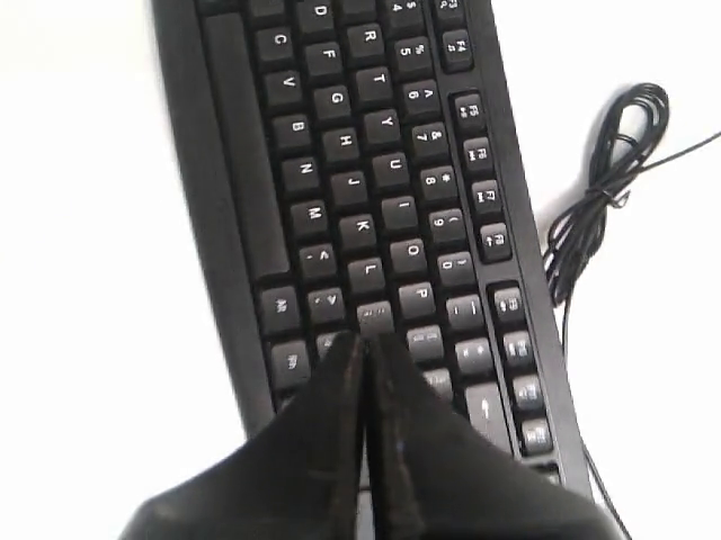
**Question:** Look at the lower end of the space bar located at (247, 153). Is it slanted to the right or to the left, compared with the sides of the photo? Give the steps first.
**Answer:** Ends: lower (271, 277); upper (221, 15)
Result: Right

